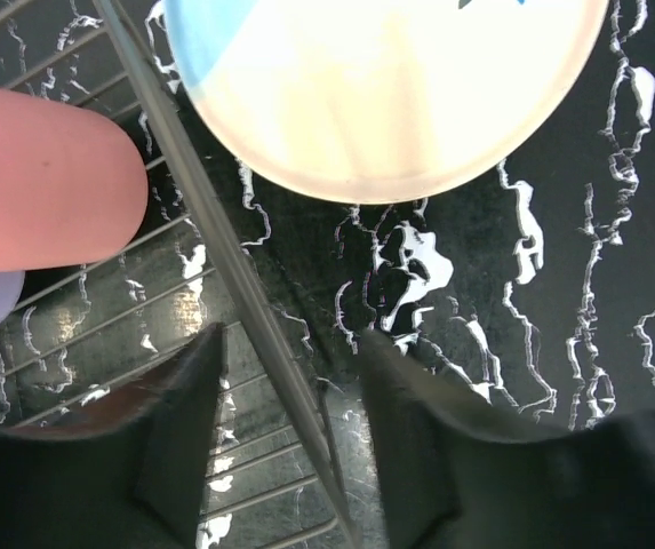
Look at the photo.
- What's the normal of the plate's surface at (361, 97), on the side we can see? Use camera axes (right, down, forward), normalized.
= x=-0.03, y=0.08, z=-1.00
